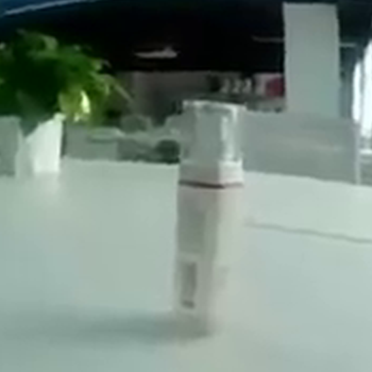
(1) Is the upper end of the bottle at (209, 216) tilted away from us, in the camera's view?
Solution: No
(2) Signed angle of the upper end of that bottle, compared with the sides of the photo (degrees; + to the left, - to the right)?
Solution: -6
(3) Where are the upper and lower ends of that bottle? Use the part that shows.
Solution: (217, 102) and (195, 330)
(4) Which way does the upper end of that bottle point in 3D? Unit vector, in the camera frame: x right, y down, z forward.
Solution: (0.09, -0.99, -0.08)
